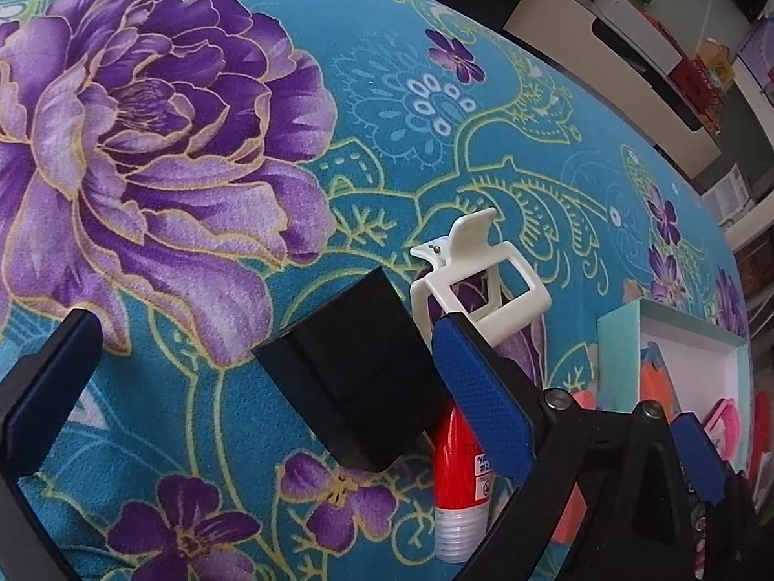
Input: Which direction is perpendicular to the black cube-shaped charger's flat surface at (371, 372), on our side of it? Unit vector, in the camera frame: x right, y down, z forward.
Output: [0.58, -0.18, -0.80]
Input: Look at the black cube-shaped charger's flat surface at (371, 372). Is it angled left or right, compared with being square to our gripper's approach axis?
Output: Right.
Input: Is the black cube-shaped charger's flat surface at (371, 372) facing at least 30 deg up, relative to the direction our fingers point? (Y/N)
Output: Y
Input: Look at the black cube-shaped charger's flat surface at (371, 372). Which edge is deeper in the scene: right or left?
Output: Right.
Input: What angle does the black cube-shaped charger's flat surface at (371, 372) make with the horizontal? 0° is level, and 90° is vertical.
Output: 10 deg.
